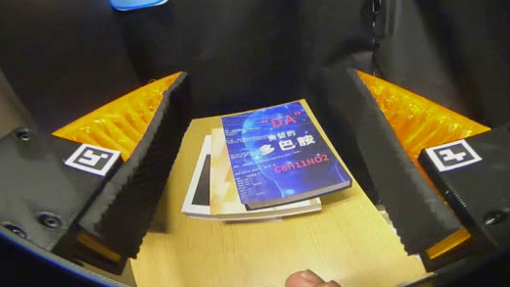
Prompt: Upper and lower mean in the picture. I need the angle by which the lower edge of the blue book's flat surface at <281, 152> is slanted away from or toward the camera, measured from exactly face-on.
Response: toward by 37°

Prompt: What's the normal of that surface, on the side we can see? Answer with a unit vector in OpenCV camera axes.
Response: [-0.24, -0.63, -0.74]

